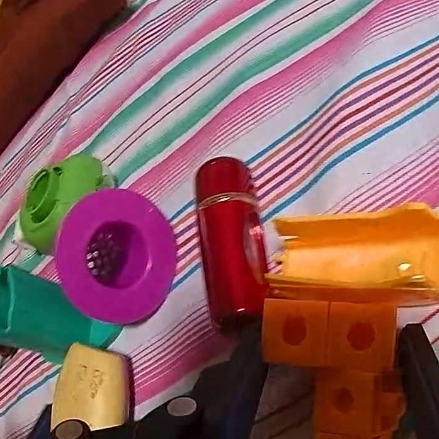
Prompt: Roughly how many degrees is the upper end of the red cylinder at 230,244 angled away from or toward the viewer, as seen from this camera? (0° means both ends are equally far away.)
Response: 19 deg away.

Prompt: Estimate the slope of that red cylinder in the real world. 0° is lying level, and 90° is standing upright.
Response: 5 deg.

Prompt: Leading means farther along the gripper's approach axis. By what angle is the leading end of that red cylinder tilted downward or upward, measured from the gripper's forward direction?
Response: 57 deg up.

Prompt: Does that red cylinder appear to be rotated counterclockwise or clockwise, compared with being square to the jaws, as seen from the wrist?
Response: CCW.

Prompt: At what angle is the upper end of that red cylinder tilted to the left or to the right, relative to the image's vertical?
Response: 7 deg left.

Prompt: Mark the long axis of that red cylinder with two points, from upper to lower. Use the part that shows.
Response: 220,157 and 242,330

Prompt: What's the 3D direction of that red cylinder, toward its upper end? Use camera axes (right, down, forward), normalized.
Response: x=-0.10, y=-0.92, z=0.38

